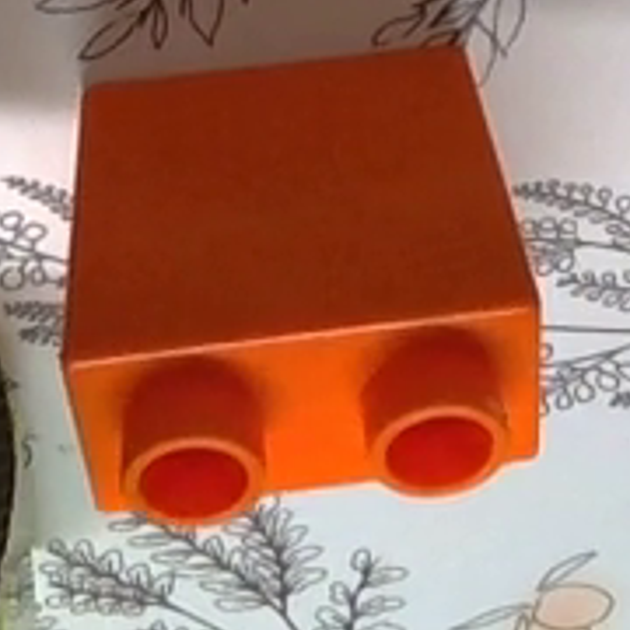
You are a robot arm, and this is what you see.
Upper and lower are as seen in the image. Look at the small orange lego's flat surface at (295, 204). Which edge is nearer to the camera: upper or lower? Lower.
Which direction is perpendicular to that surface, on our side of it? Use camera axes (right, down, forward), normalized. (-0.07, -0.66, -0.75)
